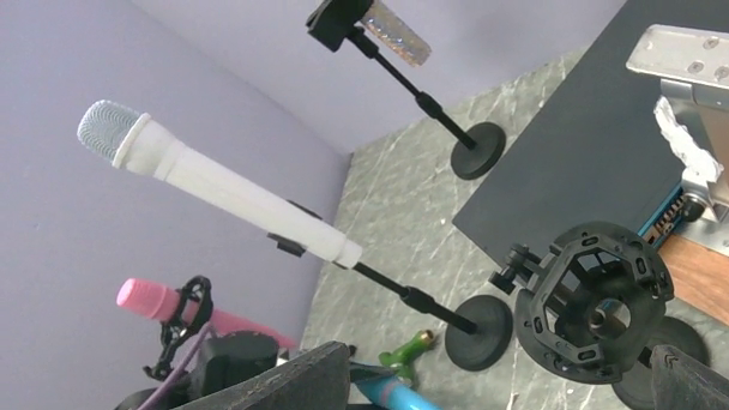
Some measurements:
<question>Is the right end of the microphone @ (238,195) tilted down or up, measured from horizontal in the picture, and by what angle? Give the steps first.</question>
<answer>Ends: right (359,258); left (83,116)
Result: 27° down.</answer>
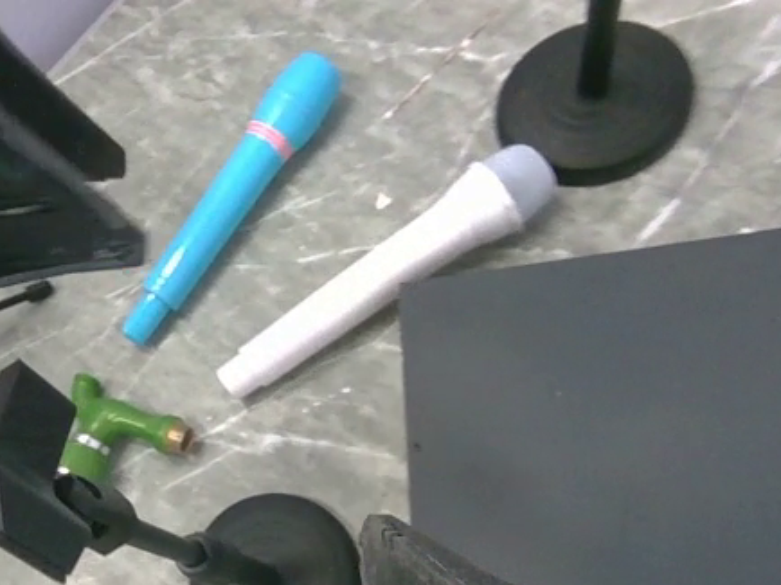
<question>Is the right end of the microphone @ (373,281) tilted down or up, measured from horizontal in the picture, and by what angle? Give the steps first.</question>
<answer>Ends: right (544,158); left (224,388)
Result: 36° up.</answer>
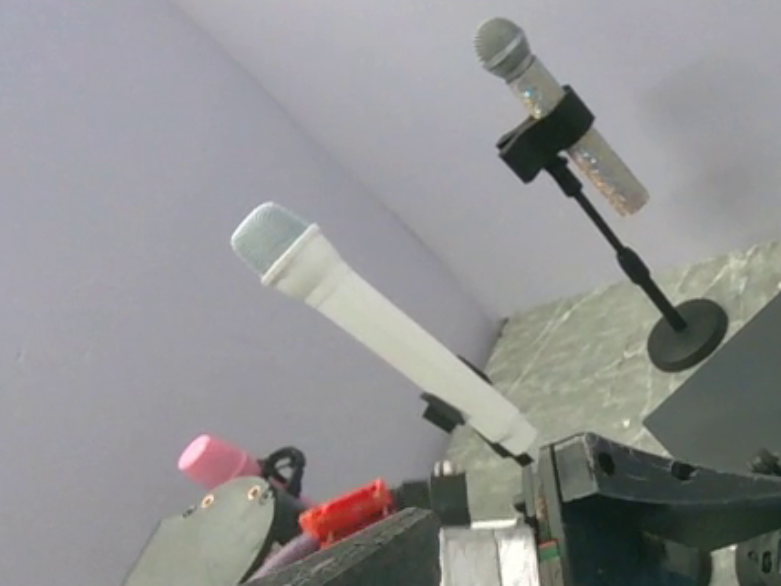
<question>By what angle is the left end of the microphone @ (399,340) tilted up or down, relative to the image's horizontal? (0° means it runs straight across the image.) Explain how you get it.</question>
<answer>Ends: left (245,219); right (535,446)
Result: 38° up.</answer>
